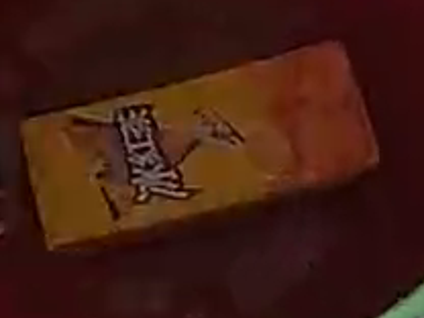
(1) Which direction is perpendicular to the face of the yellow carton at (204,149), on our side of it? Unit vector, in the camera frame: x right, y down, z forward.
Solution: x=-0.05, y=-0.23, z=-0.97
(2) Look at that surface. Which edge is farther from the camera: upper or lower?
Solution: upper
